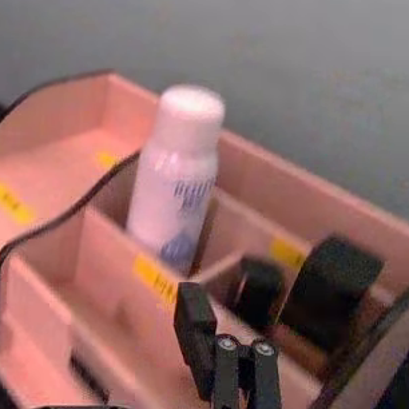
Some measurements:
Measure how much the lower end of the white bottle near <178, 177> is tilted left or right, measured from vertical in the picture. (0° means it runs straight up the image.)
14 degrees left
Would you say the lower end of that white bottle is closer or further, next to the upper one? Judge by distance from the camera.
Further
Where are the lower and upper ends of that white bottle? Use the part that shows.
<155, 267> and <200, 87>
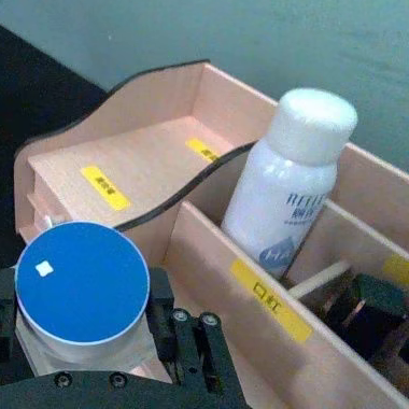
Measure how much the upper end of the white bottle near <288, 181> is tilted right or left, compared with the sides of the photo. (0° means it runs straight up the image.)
24 degrees right
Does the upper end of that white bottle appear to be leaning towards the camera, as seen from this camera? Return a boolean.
True
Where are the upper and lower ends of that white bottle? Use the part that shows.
<328, 92> and <250, 265>
